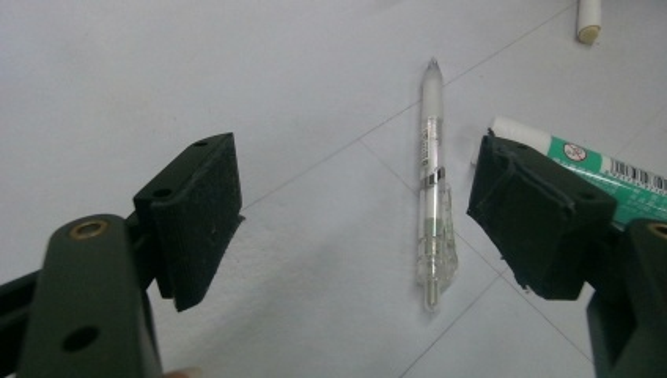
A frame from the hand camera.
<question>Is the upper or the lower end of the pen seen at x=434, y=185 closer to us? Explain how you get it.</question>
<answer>Ends: upper x=429, y=59; lower x=438, y=311
Axis, lower to upper (right, down, forward): x=0.12, y=-0.85, z=0.52
Result: Lower.</answer>
